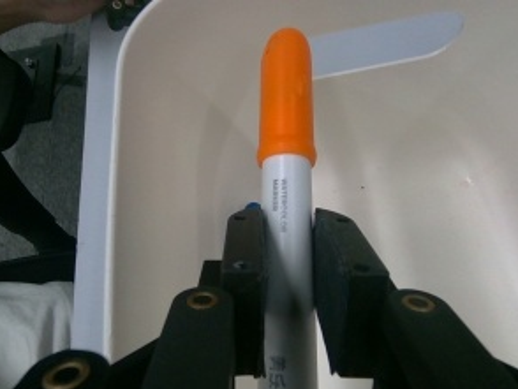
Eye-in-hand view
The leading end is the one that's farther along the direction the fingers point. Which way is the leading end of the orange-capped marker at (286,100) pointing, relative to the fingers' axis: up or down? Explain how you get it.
Ends: upper (286,28); lower (286,165)
Axis, lower to upper (right, down, forward): x=0.03, y=-0.93, z=0.35
Fingers: x=-0.03, y=-0.27, z=0.96
Result: Up.
